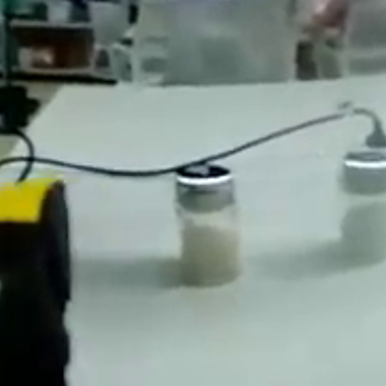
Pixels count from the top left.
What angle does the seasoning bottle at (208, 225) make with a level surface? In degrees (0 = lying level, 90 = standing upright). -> 87°
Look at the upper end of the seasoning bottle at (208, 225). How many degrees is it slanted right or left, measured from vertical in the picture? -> 4° left
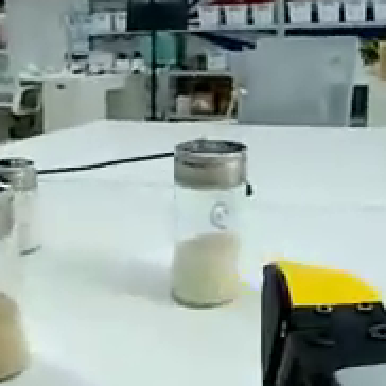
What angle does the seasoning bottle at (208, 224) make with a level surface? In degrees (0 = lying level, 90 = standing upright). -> 89°
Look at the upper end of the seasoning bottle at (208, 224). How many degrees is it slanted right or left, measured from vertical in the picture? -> 1° right
